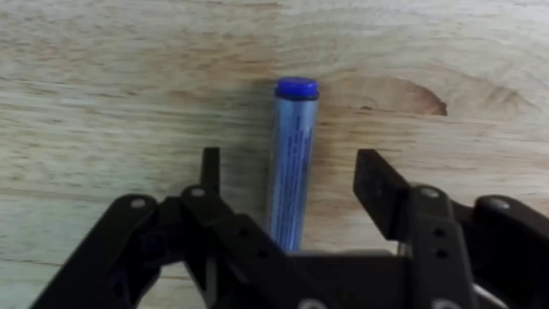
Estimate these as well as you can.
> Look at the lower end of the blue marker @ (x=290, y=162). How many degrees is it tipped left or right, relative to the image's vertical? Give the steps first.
Ends: lower (x=283, y=250); upper (x=296, y=77)
Result: left by 4°
